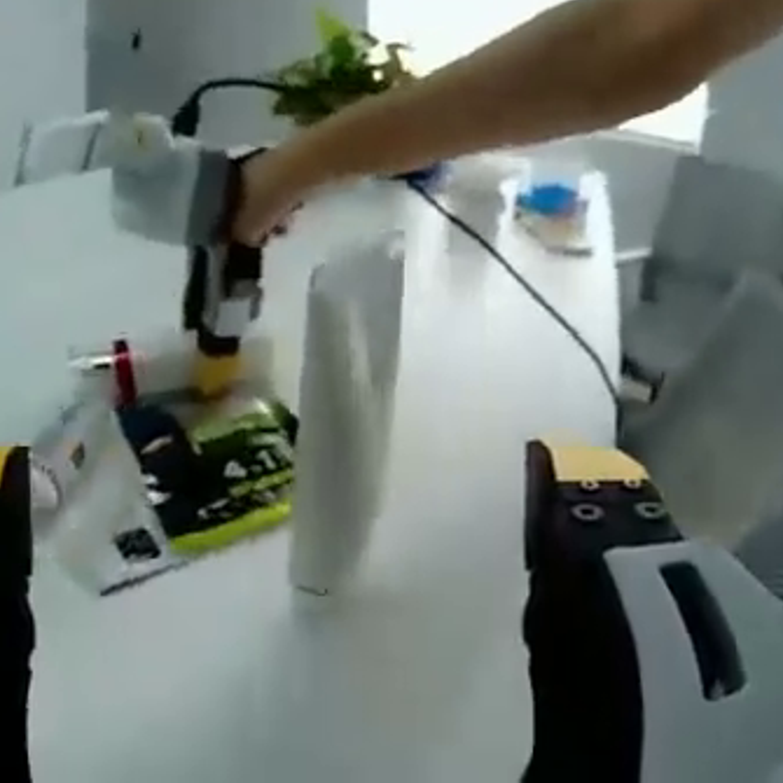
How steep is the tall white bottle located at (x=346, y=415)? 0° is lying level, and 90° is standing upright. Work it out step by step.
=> Ends: upper (x=359, y=232); lower (x=325, y=595)
Axis, lower to upper (right, down, forward): [0.10, -0.85, -0.52]
Up: [0.13, -0.81, -0.57]
Result: 86°
